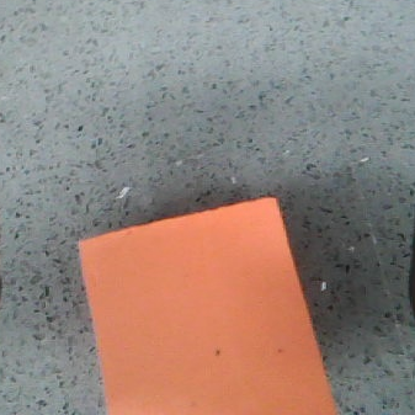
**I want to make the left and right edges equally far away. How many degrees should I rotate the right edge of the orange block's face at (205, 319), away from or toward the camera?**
Turn it 3 deg toward the camera.

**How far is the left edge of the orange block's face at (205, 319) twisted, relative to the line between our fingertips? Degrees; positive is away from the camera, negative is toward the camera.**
0

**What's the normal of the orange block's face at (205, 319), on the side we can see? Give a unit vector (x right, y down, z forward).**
(0.05, -0.23, -0.97)

